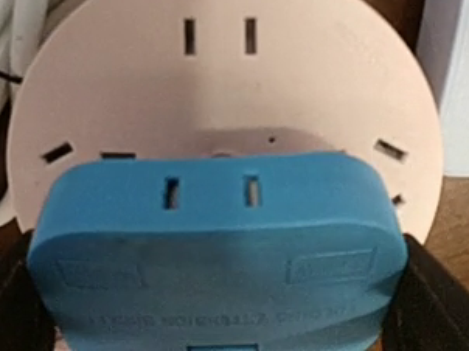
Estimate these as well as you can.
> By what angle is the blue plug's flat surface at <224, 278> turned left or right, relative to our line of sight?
right by 3°
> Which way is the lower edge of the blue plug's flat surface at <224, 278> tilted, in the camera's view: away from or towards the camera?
away
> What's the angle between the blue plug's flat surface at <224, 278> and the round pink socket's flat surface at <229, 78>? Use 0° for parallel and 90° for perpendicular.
18°
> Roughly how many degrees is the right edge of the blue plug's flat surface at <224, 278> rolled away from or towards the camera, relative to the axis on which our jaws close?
away by 2°
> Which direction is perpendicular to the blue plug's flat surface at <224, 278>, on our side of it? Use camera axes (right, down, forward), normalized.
[0.06, 0.63, -0.77]
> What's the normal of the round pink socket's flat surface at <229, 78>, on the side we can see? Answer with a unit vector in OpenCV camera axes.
[0.00, 0.36, -0.93]
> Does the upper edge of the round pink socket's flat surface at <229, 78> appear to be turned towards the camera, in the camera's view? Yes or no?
yes
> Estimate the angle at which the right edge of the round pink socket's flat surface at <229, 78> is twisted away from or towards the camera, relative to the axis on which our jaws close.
towards by 2°
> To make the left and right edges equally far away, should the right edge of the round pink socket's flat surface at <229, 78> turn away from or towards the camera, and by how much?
turn it away from the camera by 1°
